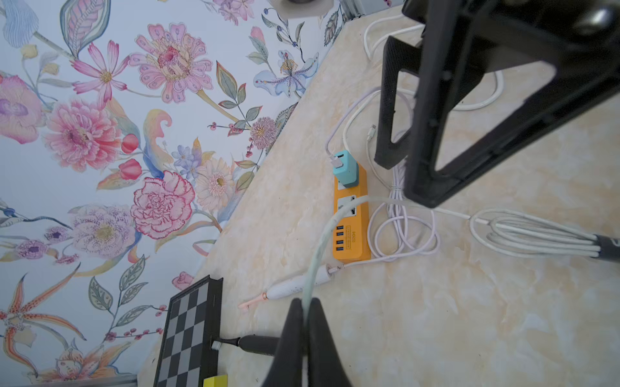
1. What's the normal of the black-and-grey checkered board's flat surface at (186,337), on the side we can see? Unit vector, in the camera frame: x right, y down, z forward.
x=-0.58, y=-0.42, z=-0.70
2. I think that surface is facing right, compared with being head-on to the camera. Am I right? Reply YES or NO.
NO
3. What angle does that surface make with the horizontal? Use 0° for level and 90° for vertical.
0 degrees
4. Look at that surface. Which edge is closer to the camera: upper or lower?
lower
